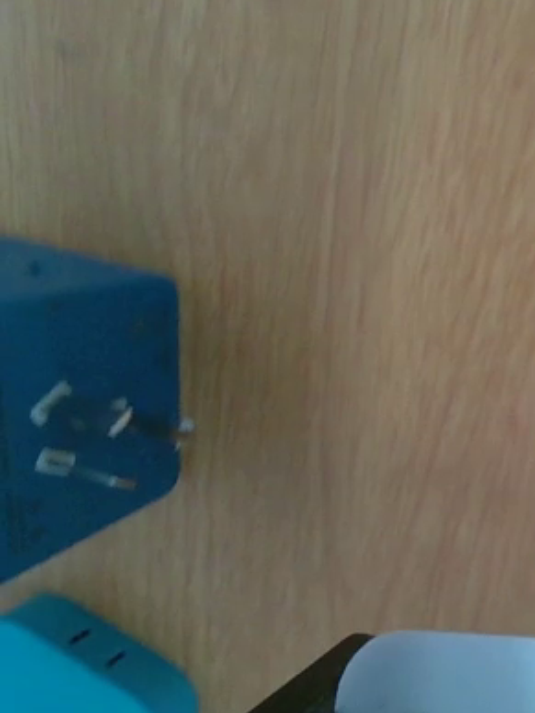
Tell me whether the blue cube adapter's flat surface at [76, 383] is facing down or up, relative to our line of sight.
down
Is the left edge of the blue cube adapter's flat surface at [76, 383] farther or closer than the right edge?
closer
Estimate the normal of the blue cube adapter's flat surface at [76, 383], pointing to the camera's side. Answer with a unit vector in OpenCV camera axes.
x=0.82, y=0.21, z=-0.52
